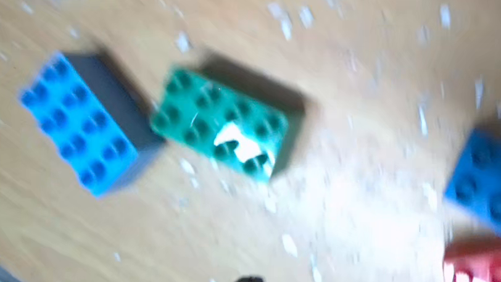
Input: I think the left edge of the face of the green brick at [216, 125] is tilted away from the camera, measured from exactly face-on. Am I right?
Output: yes
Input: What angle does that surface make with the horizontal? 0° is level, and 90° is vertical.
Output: 3 deg
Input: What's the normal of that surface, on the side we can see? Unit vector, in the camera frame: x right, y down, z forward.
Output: [-0.48, 0.08, -0.87]
